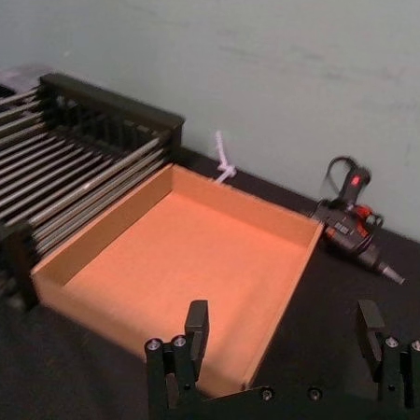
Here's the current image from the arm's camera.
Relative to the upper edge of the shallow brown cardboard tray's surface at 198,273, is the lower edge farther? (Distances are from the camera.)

nope

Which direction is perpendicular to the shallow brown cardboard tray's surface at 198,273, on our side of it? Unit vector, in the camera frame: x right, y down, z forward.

[0.06, -0.77, -0.64]

